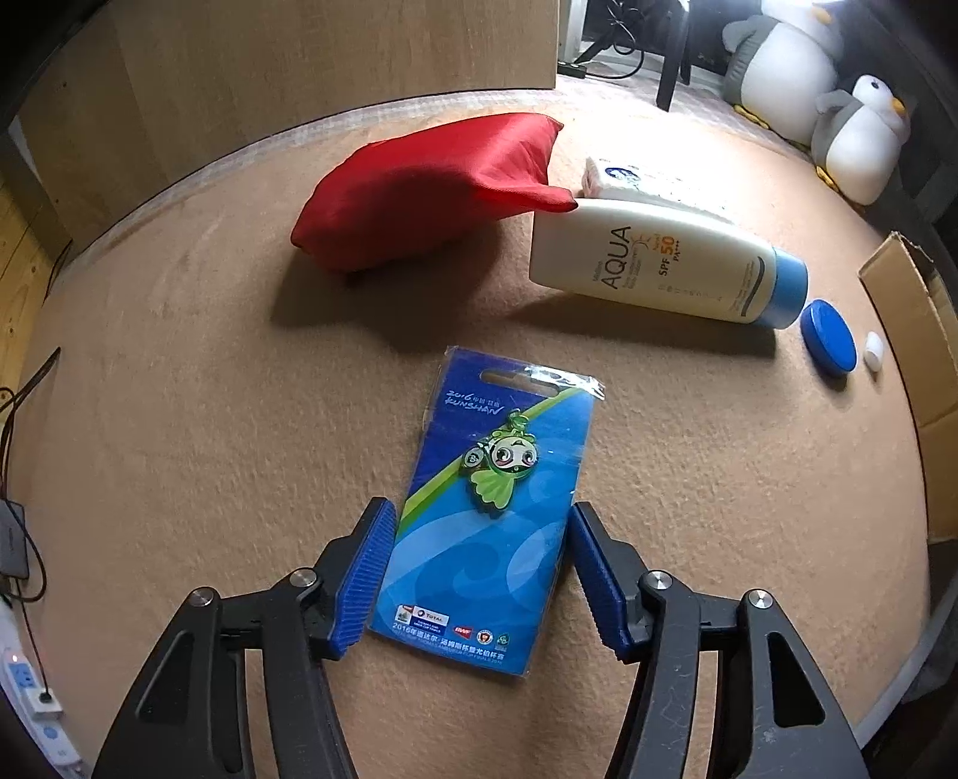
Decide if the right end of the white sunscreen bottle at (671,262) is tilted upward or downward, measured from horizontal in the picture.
downward
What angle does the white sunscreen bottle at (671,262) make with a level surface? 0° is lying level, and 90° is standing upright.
2°
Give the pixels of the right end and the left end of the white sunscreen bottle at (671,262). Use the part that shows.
(806,298) and (531,244)
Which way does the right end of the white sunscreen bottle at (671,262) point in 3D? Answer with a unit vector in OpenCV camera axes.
x=1.00, y=0.06, z=-0.07
